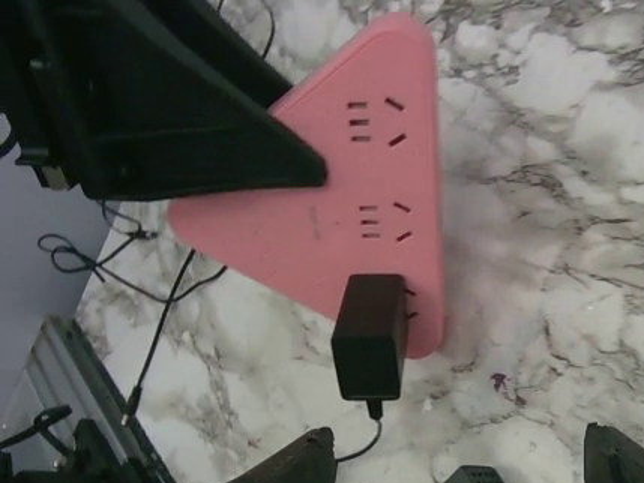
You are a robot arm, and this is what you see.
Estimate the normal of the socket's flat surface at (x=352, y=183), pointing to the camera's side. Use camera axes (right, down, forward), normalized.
x=-0.19, y=0.44, z=-0.88

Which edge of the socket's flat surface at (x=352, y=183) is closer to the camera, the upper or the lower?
Upper

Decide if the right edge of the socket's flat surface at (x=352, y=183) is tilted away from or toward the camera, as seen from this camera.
Toward

